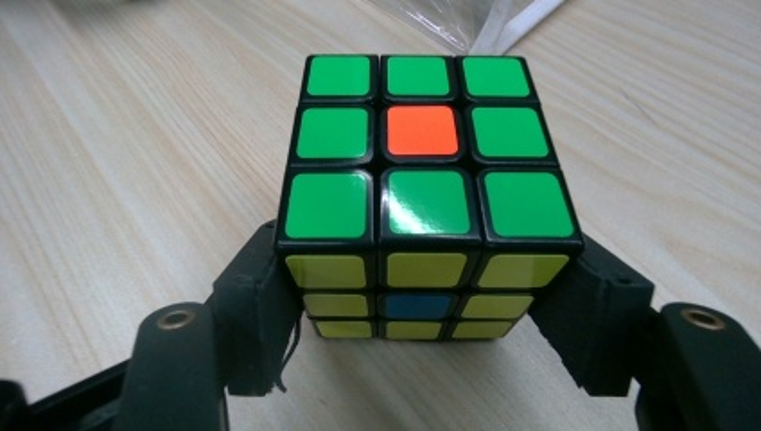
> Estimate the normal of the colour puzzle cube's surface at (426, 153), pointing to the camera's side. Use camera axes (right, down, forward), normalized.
[-0.04, -0.51, -0.86]
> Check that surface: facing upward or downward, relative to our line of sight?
up
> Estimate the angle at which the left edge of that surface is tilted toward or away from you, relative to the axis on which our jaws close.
3 degrees away
